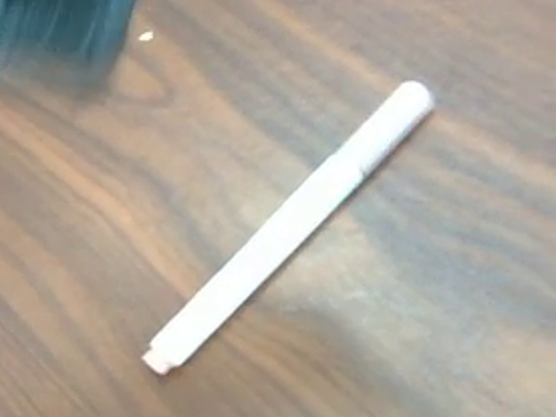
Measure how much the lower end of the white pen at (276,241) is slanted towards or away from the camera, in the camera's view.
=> Towards by 10°
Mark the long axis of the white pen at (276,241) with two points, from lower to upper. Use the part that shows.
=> (150,368) and (427,88)
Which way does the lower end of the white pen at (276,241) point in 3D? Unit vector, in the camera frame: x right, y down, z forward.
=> [-0.67, 0.72, -0.20]
